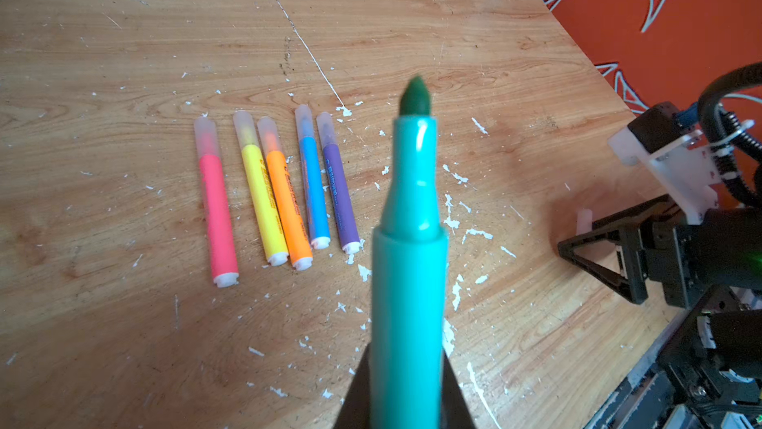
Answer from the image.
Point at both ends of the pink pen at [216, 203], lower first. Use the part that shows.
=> [228, 285] and [204, 117]
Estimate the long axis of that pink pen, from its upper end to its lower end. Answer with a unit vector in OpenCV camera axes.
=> (0.34, 0.89, -0.31)
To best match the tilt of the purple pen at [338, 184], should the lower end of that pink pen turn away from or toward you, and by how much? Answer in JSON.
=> {"turn": "away", "degrees": 1}
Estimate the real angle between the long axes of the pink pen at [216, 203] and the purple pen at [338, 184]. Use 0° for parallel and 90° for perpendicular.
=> 5°
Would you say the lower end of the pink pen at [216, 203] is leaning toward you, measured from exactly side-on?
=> yes
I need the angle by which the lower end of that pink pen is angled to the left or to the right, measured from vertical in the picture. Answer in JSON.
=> {"direction": "right", "degrees": 8}
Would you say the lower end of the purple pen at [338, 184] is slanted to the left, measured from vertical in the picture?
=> no
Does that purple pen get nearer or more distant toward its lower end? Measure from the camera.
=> nearer
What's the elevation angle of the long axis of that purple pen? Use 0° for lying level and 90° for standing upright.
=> 0°
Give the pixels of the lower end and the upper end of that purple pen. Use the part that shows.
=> [353, 253] and [322, 112]
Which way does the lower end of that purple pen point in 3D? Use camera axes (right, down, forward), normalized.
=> (0.26, 0.91, -0.34)
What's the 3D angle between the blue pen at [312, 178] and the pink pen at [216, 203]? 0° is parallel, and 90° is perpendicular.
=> 7°
